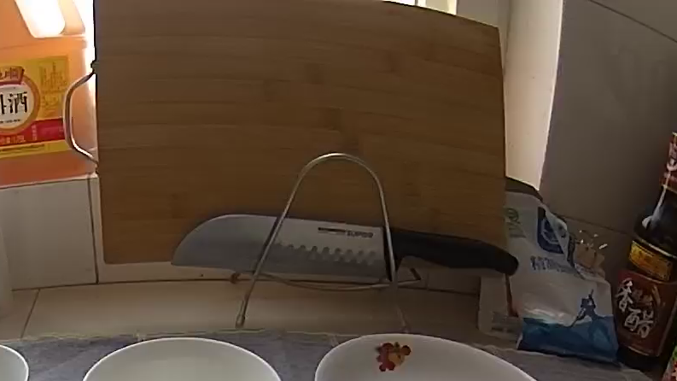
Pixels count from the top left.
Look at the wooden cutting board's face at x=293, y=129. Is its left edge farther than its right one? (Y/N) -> N
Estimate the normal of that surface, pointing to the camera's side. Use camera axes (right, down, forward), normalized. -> [0.31, -0.06, -0.95]
